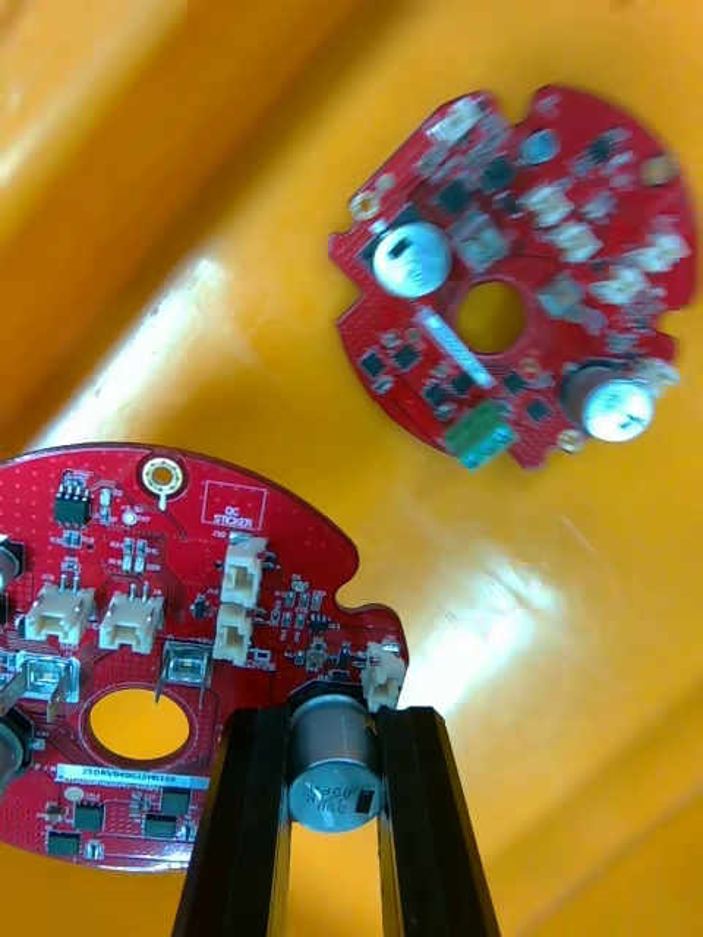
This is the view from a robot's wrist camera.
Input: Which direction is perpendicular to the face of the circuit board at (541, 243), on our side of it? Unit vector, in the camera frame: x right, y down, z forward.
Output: x=-0.03, y=0.42, z=-0.90
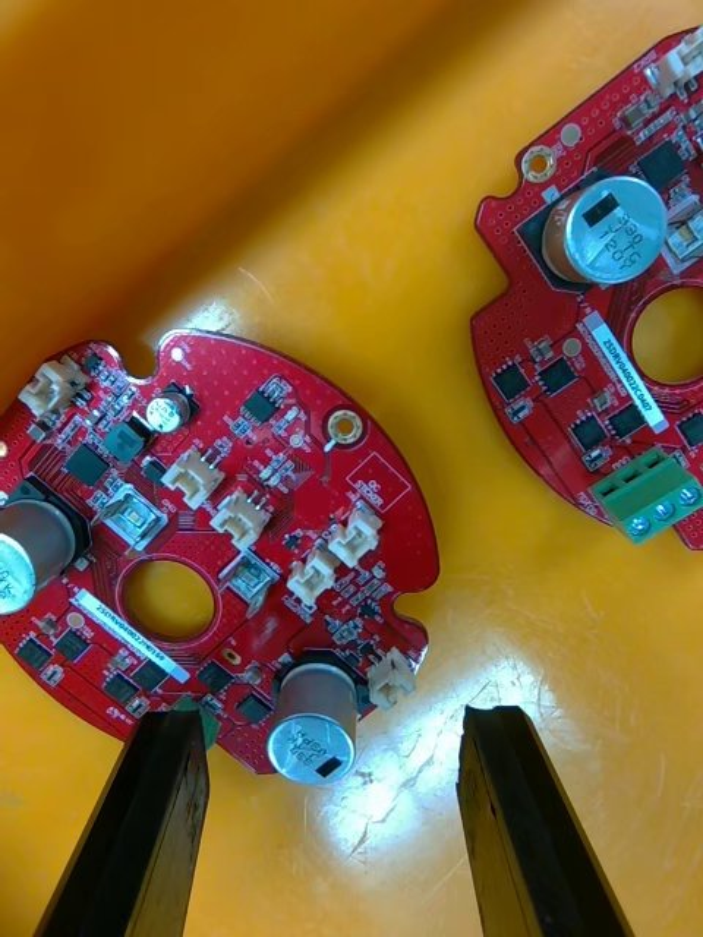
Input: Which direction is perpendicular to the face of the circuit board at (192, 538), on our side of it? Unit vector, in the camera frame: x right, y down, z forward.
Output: x=-0.03, y=0.31, z=-0.95
